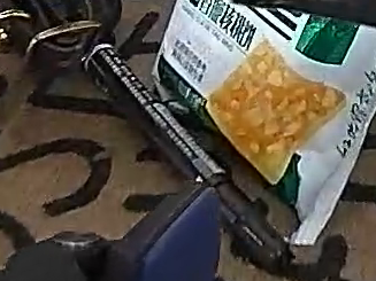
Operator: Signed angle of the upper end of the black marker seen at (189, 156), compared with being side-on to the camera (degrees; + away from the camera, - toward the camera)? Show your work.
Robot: Ends: upper (92, 48); lower (290, 261)
Axis, lower to upper (right, down, forward): (-0.54, -0.57, 0.62)
Result: 39
